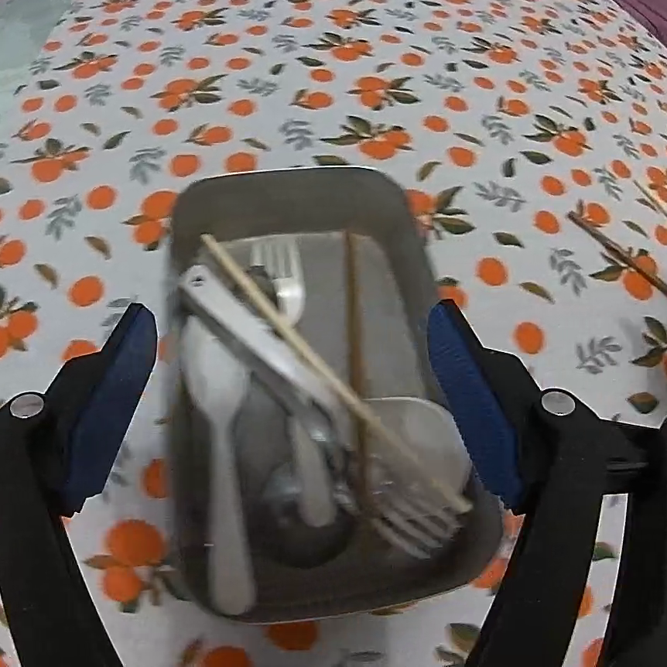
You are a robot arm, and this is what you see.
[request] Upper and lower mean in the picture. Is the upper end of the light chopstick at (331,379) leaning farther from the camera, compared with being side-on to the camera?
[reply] Yes
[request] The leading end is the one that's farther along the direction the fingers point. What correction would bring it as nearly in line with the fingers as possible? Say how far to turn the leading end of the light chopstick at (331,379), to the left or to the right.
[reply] Turn it 40° to the right
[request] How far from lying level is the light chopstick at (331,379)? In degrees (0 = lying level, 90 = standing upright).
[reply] 6°
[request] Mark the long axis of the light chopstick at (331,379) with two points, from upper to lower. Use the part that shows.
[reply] (202,233) and (466,513)
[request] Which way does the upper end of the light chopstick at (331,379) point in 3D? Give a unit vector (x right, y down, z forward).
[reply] [-0.65, -0.67, 0.37]
